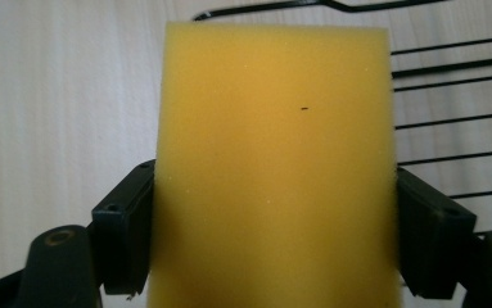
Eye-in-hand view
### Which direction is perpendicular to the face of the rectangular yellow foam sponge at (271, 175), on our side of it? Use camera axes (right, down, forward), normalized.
x=0.02, y=-0.10, z=-0.99

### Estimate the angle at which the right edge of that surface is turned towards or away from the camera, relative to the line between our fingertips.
towards by 1°

